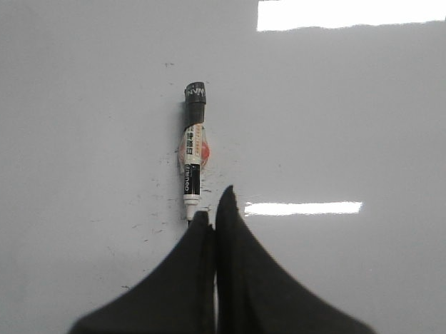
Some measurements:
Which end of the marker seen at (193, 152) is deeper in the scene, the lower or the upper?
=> Upper
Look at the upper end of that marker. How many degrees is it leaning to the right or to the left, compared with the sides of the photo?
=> Right by 3°
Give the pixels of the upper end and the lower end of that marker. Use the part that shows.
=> (196, 82) and (190, 222)
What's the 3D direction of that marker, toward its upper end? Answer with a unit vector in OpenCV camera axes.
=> (0.02, -0.98, 0.20)
